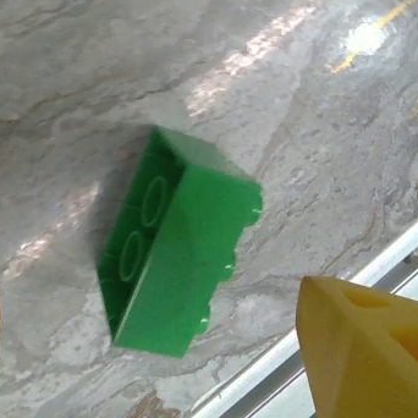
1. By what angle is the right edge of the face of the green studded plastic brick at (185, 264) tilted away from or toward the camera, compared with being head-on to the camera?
18° away from the camera
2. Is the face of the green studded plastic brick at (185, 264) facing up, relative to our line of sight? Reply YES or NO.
NO
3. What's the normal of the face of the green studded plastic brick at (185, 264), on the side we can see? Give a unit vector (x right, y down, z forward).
x=0.31, y=0.43, z=-0.85
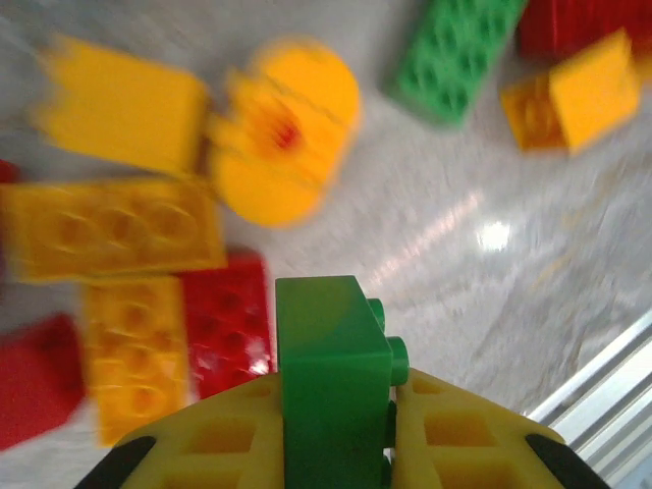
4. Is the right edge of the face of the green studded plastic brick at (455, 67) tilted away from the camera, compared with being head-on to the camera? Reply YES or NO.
YES
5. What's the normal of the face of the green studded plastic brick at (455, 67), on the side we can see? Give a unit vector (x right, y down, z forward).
x=0.19, y=0.15, z=-0.97
